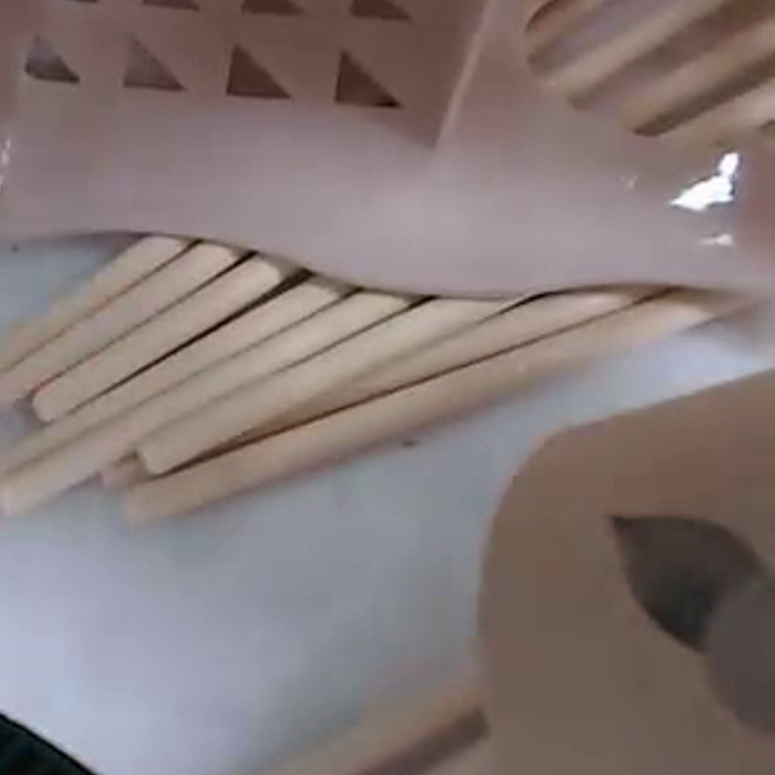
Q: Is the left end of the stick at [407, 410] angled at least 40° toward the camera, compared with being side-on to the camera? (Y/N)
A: N
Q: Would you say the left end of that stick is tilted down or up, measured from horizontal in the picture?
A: down
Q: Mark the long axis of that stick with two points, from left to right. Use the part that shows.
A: [128, 514] and [742, 285]
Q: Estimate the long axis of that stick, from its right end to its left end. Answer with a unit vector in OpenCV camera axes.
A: x=-0.87, y=0.34, z=-0.36
